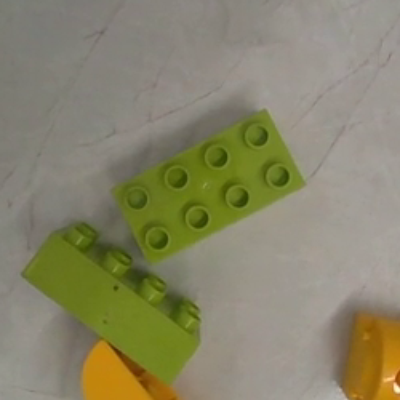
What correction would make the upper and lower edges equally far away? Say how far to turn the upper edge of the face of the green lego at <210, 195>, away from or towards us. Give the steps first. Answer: Normal (right, down, forward): [-0.01, 0.03, -1.00]
Result: turn it 2 degrees away from us
